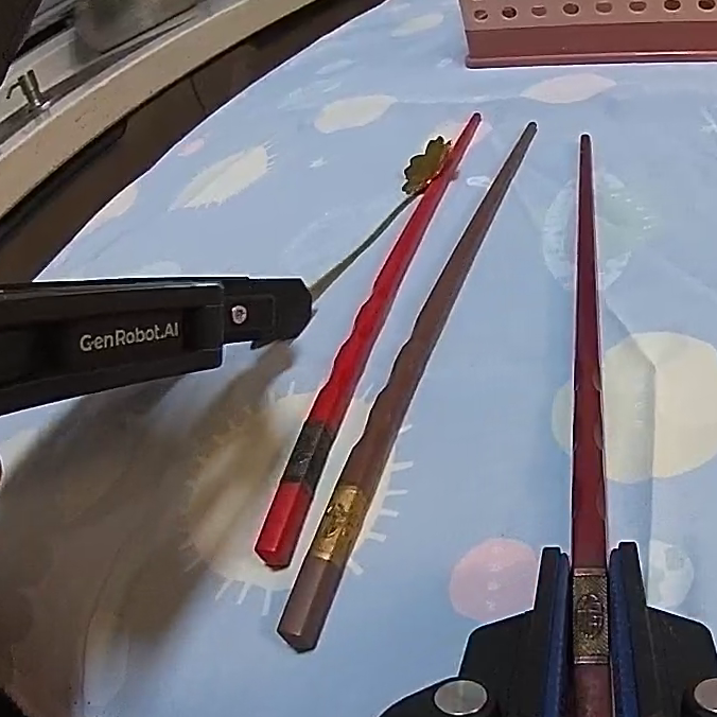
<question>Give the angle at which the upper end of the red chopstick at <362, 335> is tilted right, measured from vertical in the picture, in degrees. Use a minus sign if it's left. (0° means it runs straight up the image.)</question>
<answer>25</answer>
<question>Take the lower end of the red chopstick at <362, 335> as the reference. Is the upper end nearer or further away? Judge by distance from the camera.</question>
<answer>Further away.</answer>
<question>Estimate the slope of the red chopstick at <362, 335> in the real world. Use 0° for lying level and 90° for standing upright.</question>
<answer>1 deg.</answer>
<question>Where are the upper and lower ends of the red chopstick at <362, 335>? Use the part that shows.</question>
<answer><478, 114> and <267, 566></answer>
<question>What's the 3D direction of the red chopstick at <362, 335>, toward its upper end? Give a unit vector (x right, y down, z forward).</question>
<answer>x=0.31, y=-0.68, z=0.66</answer>
